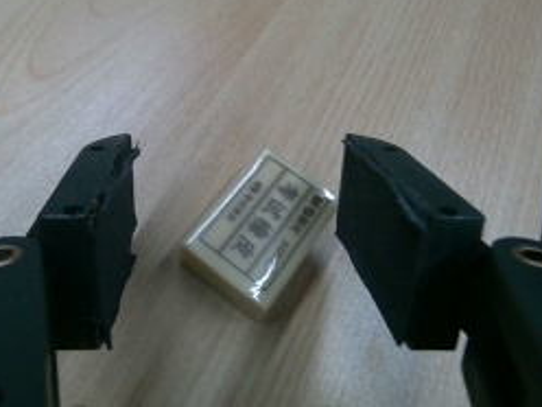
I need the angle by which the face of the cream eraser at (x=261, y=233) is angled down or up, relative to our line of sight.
Up by 19°.

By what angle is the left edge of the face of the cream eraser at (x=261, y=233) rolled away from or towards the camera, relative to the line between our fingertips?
Towards by 5°.

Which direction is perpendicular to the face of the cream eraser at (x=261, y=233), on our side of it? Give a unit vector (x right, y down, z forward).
[0.23, -0.38, -0.90]

